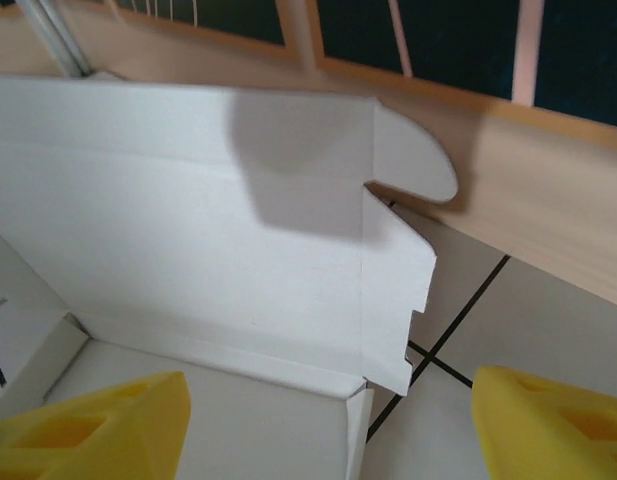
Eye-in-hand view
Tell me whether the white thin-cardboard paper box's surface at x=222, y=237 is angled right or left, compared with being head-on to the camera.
left
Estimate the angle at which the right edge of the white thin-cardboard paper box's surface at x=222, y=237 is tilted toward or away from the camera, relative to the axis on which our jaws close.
17 degrees toward the camera
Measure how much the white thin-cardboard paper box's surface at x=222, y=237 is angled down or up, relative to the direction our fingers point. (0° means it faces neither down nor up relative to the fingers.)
19 degrees down
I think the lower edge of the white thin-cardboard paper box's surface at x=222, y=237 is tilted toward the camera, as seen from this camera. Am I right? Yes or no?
no
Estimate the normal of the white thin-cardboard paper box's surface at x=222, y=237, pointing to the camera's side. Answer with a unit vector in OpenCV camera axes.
x=-0.31, y=0.68, z=-0.67
